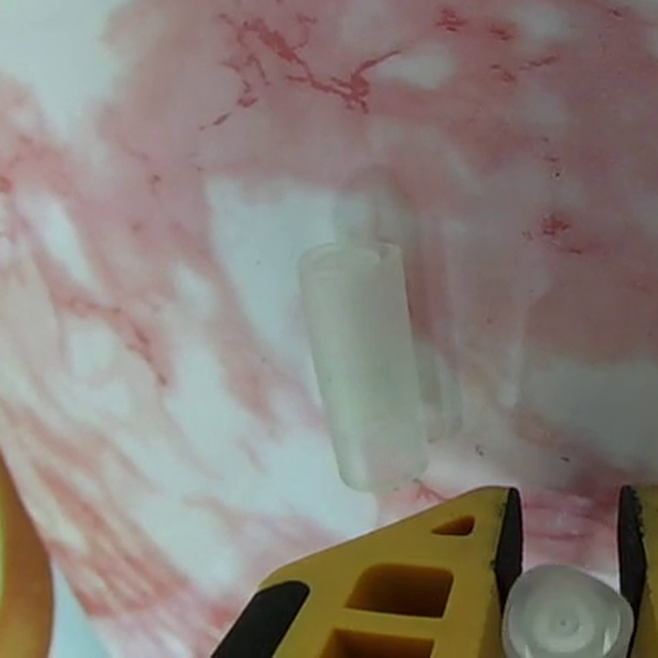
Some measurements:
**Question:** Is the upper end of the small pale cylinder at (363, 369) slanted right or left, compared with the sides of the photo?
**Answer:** left

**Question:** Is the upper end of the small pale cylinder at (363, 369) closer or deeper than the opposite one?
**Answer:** closer

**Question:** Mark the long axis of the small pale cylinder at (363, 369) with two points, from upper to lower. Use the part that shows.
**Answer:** (345, 244) and (386, 492)

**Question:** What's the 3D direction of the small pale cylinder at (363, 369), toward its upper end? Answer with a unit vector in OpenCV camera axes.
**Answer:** x=-0.13, y=-0.89, z=-0.43

